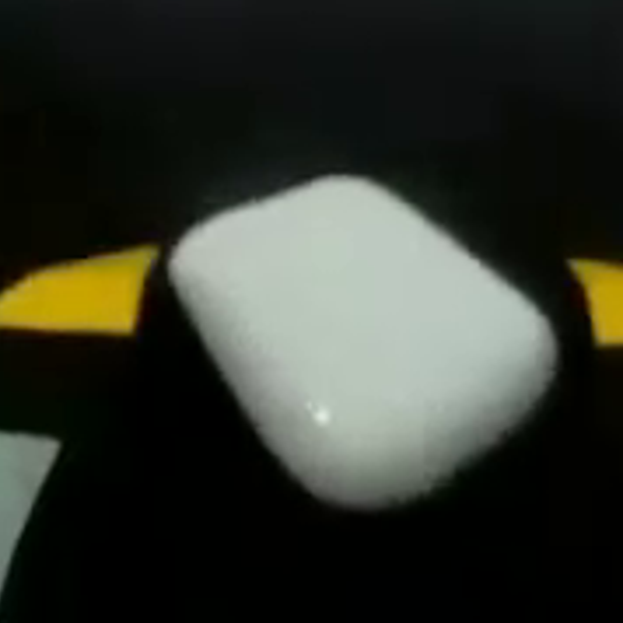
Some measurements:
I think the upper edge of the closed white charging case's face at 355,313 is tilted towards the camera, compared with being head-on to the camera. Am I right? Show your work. Normal (right, down, forward): [-0.05, -0.58, -0.81]
Result: Nope
